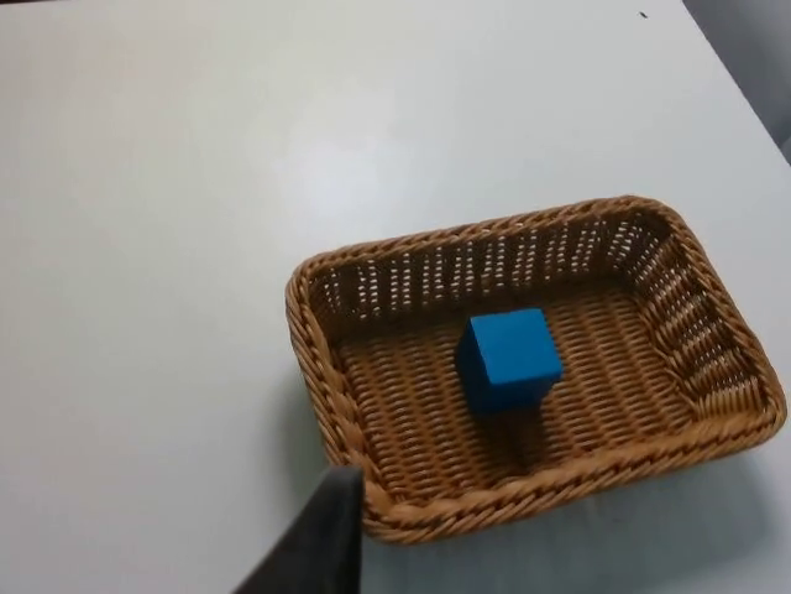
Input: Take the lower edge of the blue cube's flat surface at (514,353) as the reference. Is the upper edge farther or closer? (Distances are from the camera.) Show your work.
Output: Normal (right, down, forward): (0.16, -0.52, -0.84)
Result: farther
